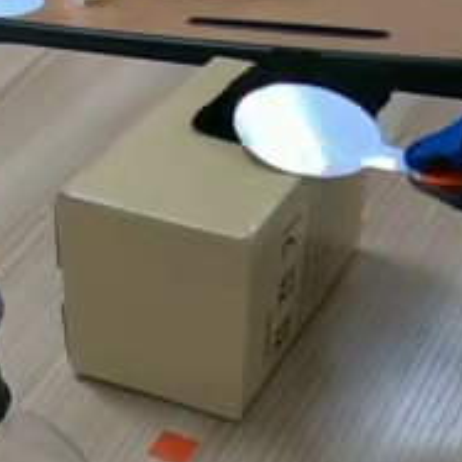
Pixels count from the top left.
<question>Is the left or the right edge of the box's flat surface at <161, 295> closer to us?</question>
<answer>The right edge.</answer>
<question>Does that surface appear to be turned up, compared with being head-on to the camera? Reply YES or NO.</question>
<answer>NO</answer>
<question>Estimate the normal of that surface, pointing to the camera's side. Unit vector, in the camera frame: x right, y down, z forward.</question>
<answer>x=-0.40, y=0.46, z=-0.80</answer>
